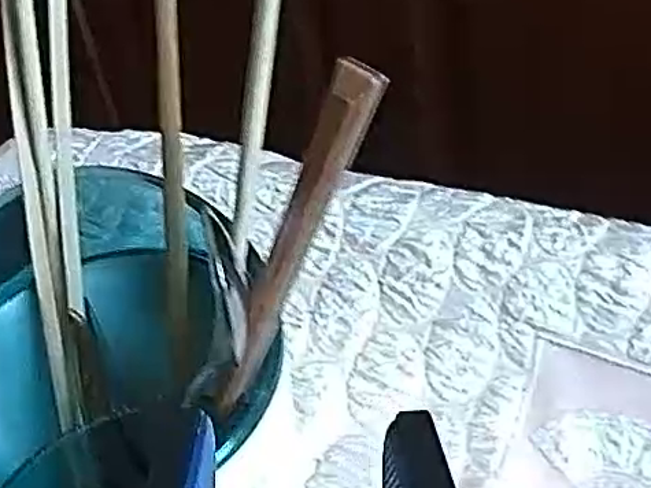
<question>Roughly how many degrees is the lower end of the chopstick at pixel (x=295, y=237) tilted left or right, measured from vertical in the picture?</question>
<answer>22 degrees left</answer>
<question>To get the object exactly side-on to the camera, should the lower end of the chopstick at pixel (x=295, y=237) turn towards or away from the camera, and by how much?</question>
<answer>turn it 34 degrees towards the camera</answer>
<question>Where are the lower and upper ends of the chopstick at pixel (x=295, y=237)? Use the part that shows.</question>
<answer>(x=226, y=411) and (x=364, y=64)</answer>
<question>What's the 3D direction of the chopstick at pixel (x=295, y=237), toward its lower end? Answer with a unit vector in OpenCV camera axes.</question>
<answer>[-0.33, 0.78, 0.53]</answer>
